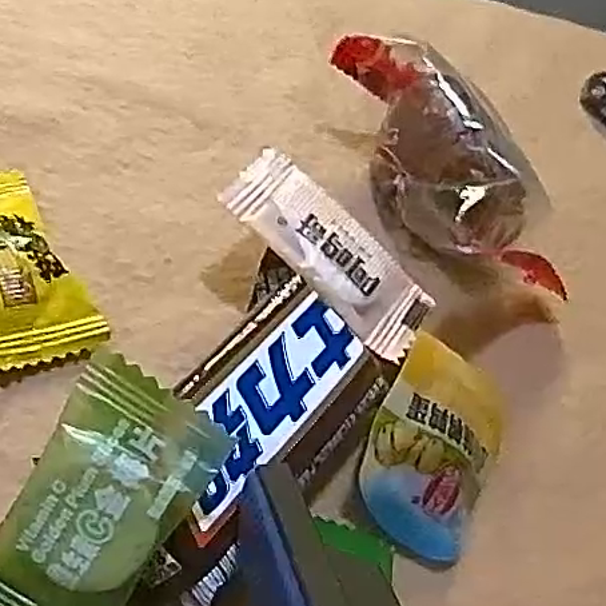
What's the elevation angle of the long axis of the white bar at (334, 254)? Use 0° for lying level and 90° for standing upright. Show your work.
Ends: upper (248, 166); lower (417, 345)
Axis, lower to upper (right, down, forward): (-0.67, -0.72, 0.16)
Up: (0.40, -0.59, -0.70)
Result: 3 degrees

